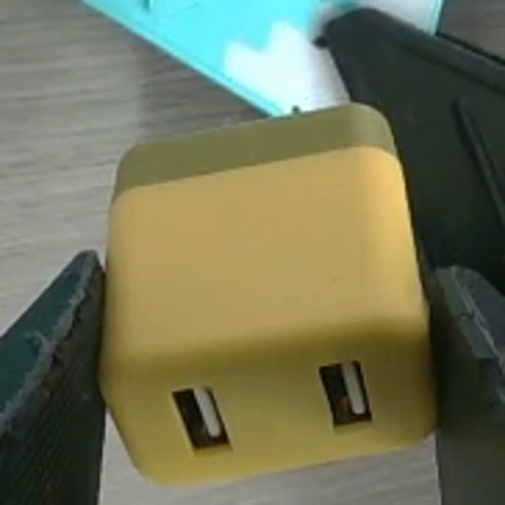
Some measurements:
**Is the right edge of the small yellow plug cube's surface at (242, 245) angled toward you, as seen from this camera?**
Yes.

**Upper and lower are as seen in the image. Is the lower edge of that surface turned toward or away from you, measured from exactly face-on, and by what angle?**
Toward by 37 deg.

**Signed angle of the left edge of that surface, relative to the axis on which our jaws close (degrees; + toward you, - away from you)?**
-8

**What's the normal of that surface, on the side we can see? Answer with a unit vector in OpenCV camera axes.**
x=-0.16, y=-0.59, z=-0.79

